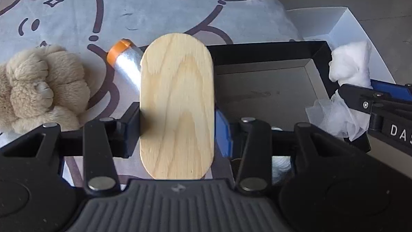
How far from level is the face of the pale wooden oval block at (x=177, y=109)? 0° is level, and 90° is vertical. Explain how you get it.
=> Normal (right, down, forward): x=0.05, y=0.09, z=-0.99
Up: x=0.21, y=-0.36, z=-0.91
Result: 28°.
